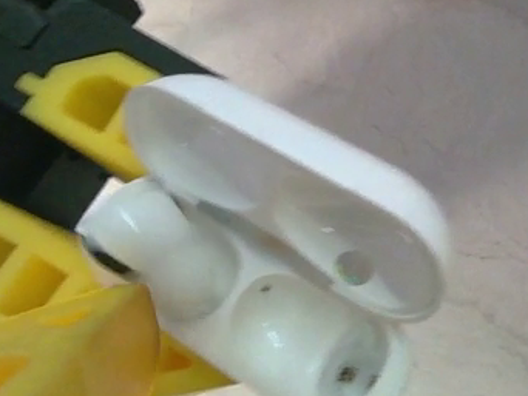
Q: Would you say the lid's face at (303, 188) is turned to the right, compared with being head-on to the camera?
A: No
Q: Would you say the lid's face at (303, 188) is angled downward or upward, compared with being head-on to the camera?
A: Downward
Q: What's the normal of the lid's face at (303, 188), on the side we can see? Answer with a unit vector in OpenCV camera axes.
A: [-0.62, 0.59, -0.52]
